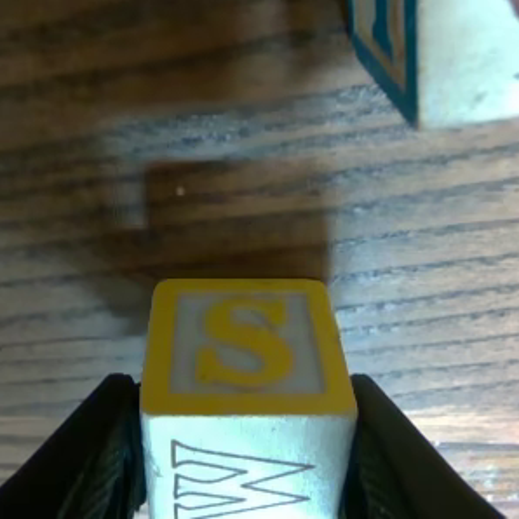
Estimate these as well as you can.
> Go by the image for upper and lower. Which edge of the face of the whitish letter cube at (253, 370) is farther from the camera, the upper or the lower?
The upper edge
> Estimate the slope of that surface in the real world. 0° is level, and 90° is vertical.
87°
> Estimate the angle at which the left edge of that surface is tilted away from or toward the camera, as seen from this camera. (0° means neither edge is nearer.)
Toward the camera by 5°
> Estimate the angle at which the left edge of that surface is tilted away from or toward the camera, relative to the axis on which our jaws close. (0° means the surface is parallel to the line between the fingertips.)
Toward the camera by 1°
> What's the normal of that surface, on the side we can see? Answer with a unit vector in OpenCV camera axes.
[0.06, -0.77, -0.63]
